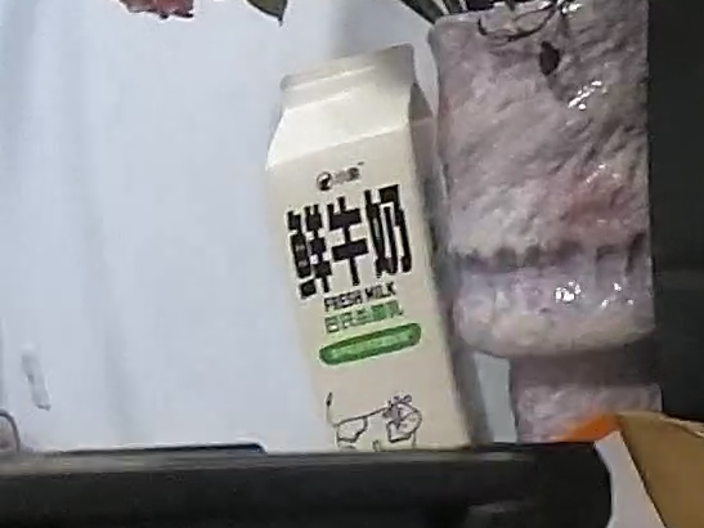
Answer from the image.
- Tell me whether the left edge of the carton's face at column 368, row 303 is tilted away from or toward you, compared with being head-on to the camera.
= away
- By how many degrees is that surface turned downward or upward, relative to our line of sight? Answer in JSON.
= {"direction": "down", "degrees": 13}
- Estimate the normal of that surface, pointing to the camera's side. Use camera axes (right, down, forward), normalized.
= (-0.25, 0.17, -0.95)
